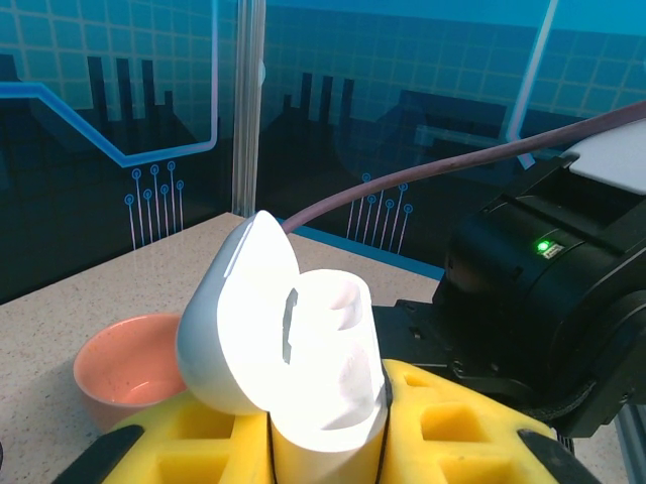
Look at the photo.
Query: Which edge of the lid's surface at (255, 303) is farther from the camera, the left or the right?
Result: Right.
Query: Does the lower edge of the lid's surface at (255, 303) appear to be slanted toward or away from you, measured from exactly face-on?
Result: Toward.
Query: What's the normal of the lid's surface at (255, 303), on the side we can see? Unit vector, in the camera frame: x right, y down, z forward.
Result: [0.89, -0.41, -0.21]
